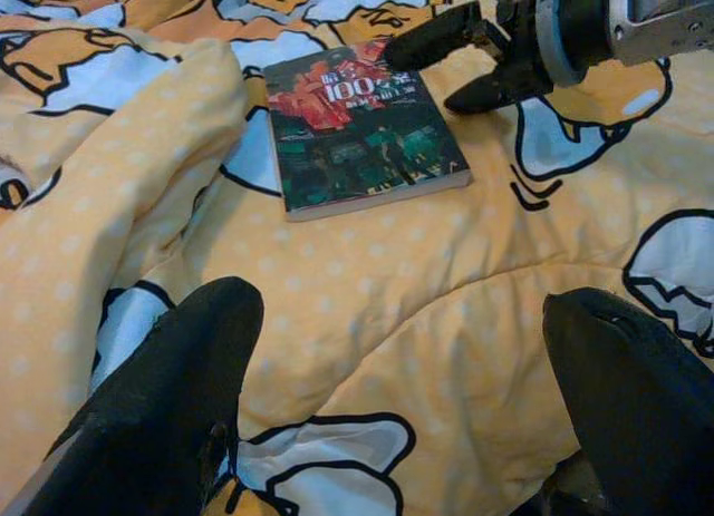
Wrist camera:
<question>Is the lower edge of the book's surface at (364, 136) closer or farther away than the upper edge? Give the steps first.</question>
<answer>Normal (right, down, forward): [-0.10, -0.58, -0.81]
Result: closer</answer>
